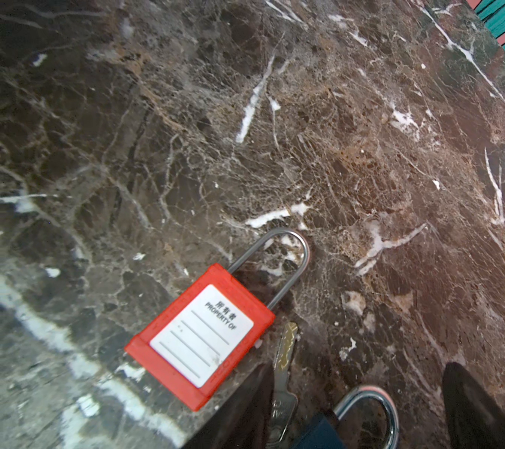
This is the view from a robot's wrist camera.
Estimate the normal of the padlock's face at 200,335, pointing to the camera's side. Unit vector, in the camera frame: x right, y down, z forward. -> [0.00, -0.37, -0.93]
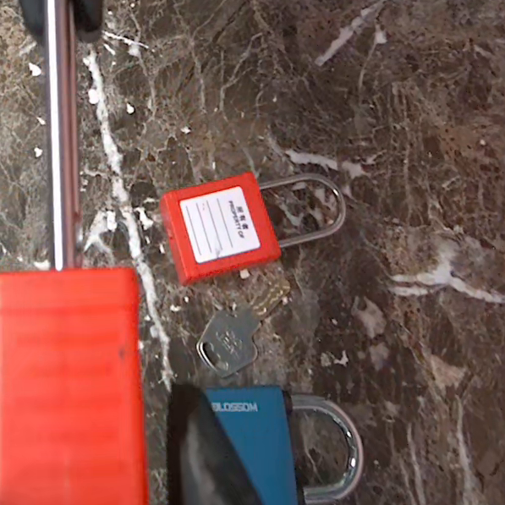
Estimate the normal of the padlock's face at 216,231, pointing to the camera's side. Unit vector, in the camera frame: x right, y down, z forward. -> [0.25, -0.18, -0.95]
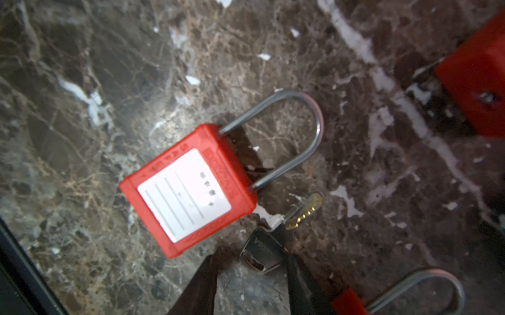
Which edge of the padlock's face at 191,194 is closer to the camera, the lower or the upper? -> The upper edge.
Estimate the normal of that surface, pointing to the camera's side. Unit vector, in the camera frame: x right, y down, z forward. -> [-0.05, 0.16, -0.98]
